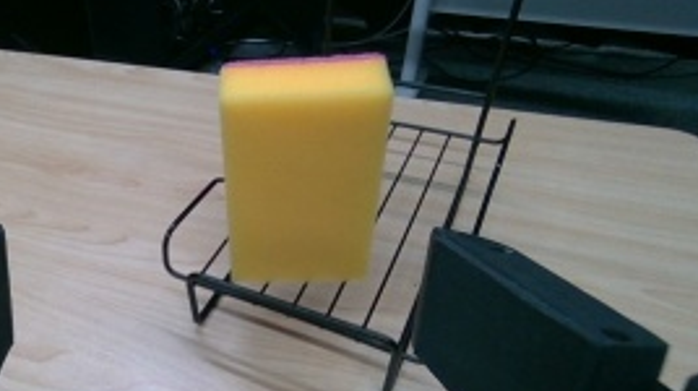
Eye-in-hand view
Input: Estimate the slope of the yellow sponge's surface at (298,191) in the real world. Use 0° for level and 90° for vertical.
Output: 88°.
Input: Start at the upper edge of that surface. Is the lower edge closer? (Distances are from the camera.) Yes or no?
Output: No.
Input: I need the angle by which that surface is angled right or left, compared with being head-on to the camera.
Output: Right by 5°.
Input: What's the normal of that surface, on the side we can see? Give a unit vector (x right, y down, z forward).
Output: [0.14, 0.60, -0.79]
